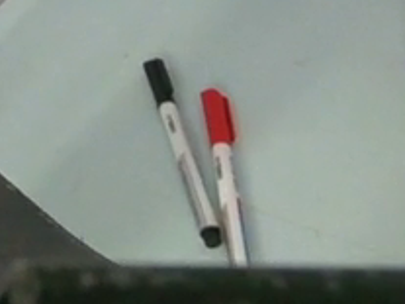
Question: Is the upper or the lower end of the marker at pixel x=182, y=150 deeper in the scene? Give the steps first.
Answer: Ends: lower x=214, y=246; upper x=151, y=59
Axis, upper to lower (right, down, forward): [0.23, 0.71, -0.66]
Result: upper

